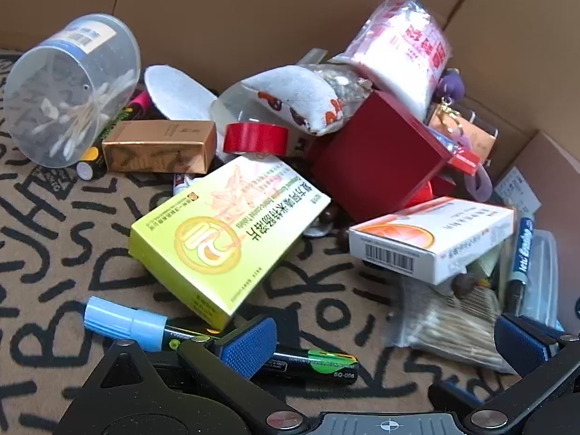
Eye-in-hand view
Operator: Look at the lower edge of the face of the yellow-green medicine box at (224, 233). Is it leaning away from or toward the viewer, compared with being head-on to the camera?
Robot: Toward
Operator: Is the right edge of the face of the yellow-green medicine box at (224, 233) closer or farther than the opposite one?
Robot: Farther
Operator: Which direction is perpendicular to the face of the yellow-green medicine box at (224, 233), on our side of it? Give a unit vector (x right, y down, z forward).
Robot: x=0.40, y=-0.64, z=-0.66
